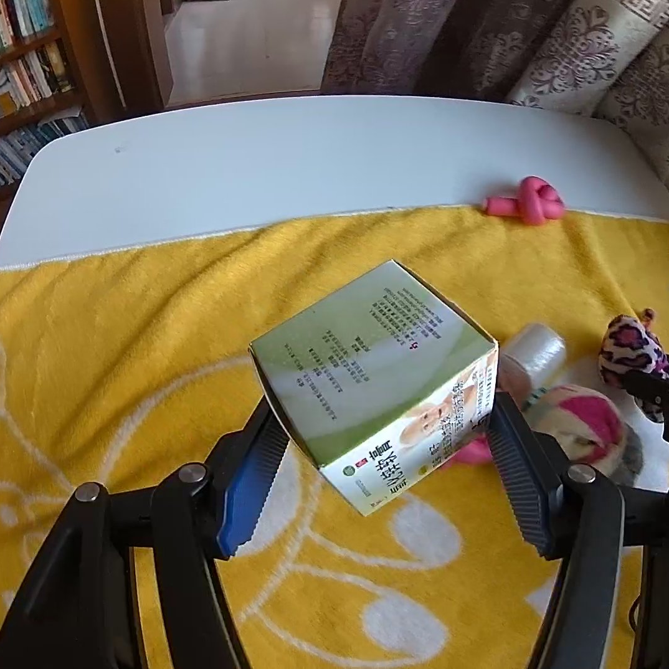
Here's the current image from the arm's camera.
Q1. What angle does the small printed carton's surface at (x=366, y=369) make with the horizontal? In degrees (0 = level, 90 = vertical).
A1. 20 degrees.

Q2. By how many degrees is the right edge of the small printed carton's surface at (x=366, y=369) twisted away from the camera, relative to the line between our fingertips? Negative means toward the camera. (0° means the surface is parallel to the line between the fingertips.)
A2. -8

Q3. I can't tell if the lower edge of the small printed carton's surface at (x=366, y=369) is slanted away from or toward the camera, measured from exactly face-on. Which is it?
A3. Toward the camera.

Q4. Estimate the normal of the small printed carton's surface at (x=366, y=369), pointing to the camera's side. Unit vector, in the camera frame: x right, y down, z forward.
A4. (-0.23, -0.56, -0.79)

